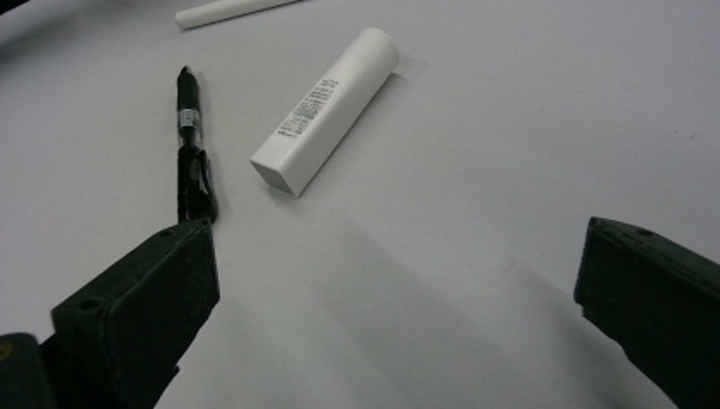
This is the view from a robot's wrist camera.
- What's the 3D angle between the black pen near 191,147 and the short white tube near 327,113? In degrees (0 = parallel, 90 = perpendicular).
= 54 degrees
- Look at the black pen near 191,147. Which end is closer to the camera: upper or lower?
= lower
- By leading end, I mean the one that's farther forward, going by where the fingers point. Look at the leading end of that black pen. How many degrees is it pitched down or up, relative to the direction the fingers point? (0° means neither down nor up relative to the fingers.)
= 31 degrees up
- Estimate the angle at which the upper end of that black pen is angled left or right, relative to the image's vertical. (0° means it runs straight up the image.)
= 4 degrees left
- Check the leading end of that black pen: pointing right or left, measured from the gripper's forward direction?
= left
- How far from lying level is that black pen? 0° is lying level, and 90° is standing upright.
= 0 degrees
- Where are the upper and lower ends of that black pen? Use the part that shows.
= 185,67 and 197,222
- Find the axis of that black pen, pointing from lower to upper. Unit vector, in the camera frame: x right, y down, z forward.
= [-0.33, -0.72, 0.62]
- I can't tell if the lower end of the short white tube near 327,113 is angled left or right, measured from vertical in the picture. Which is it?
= left
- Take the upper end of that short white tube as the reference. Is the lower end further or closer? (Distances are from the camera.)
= closer
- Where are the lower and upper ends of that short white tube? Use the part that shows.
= 269,185 and 390,36
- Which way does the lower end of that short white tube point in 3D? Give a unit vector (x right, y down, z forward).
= [-0.53, 0.78, -0.33]
